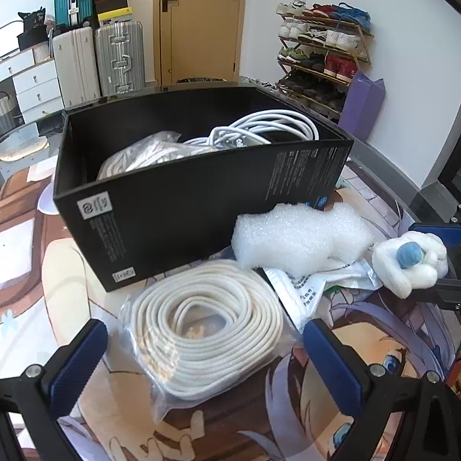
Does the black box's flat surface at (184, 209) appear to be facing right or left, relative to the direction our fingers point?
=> Right
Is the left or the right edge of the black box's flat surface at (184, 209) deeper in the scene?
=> The right edge
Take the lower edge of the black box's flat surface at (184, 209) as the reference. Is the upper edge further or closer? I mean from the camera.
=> Closer
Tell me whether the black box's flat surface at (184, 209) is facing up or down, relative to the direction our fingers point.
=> Down
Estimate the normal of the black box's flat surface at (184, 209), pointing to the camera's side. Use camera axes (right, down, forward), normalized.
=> (0.49, 0.68, -0.55)
